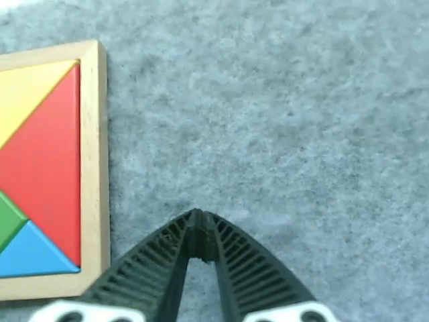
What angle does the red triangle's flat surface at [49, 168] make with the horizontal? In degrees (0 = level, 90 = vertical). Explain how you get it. Normal (right, down, forward): (-0.14, -0.16, -0.98)
Up: (-0.15, -0.16, -0.97)
Result: 1 degree
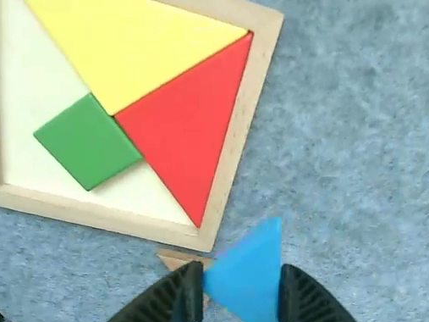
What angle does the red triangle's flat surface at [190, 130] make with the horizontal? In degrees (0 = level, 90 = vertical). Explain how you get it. Normal (right, down, forward): (-0.04, 0.43, -0.90)
Up: (-0.06, 0.42, -0.91)
Result: 1 degree
